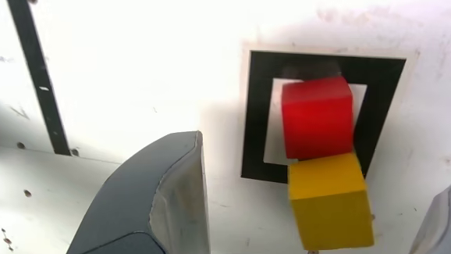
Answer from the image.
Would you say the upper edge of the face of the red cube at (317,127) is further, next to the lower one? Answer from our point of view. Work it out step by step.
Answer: Normal (right, down, forward): (-0.15, 0.40, -0.91)
Result: no
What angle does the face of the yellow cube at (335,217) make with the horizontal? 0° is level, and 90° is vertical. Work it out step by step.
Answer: Normal (right, down, forward): (-0.11, 0.44, -0.89)
Up: (-0.17, 0.42, -0.89)
Result: 4 degrees
